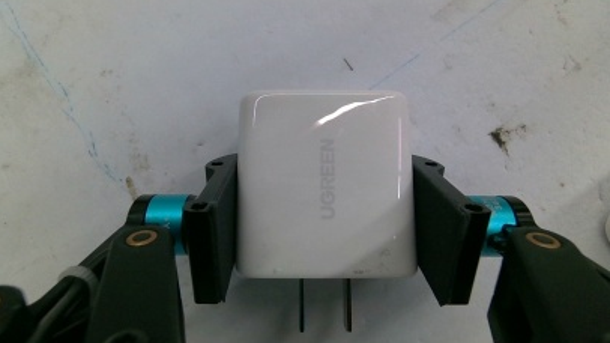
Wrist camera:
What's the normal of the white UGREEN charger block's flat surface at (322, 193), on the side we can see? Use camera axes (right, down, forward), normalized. x=0.02, y=-0.10, z=-1.00
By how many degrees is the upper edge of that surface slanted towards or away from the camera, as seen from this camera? Away by 2°.
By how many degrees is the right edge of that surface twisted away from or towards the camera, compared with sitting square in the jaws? Towards by 1°.
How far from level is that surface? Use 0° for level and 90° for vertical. 5°.
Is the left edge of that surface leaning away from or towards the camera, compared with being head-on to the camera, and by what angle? Towards by 4°.
